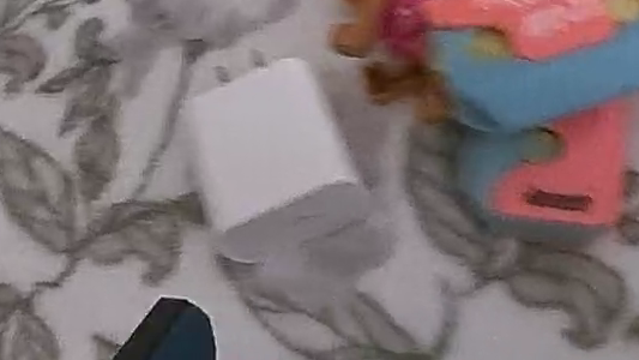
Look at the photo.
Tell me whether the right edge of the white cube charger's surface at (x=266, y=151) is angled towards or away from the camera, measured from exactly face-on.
Towards.
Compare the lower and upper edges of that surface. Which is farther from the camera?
Upper.
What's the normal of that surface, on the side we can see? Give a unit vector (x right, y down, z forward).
[-0.25, -0.39, -0.89]
